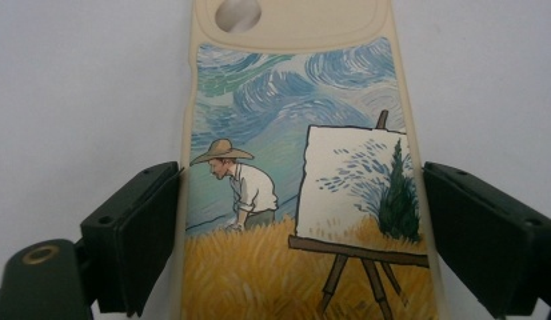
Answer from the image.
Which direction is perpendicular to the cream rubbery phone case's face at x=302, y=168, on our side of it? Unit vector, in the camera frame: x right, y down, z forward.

x=-0.01, y=-0.32, z=-0.95

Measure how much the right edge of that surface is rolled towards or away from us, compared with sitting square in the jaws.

2 degrees towards

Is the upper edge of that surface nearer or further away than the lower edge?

Further away

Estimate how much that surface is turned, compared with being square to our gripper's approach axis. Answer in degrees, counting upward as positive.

36

